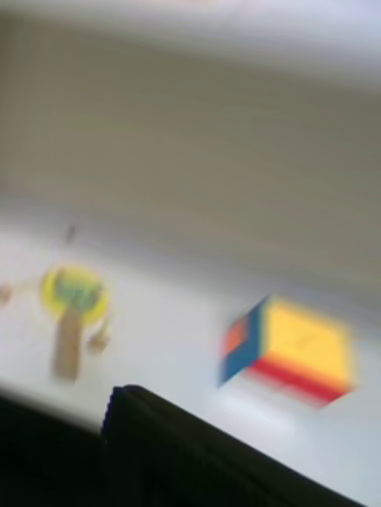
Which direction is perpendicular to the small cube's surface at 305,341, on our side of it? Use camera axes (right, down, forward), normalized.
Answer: [0.47, -0.57, -0.67]
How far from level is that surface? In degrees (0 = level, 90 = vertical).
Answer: 4 deg
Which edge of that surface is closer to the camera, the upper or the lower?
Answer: The lower edge
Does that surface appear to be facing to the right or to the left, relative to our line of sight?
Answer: To the right
